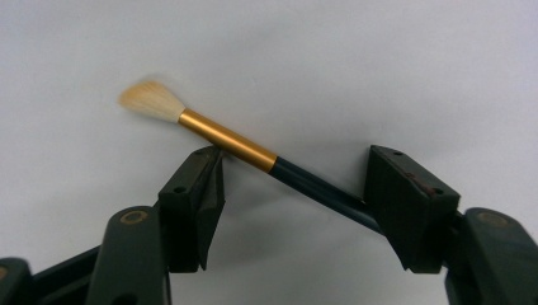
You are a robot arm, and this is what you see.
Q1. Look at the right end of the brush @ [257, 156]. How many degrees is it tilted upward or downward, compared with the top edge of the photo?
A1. 28° down.

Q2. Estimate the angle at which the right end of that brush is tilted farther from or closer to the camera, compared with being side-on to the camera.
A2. 6° farther.

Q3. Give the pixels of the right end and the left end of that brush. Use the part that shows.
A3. [383, 224] and [126, 86]

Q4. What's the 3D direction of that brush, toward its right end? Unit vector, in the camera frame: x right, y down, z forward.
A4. (0.87, 0.47, 0.11)

